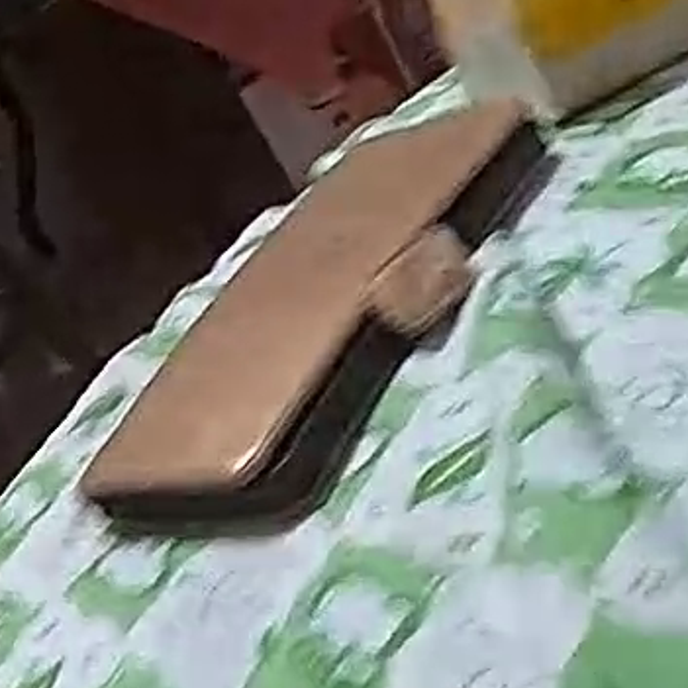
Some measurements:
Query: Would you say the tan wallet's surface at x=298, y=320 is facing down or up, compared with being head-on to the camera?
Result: up
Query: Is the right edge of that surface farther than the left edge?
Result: nope
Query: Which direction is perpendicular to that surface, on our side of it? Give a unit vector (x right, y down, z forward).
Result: [-0.50, -0.77, -0.41]
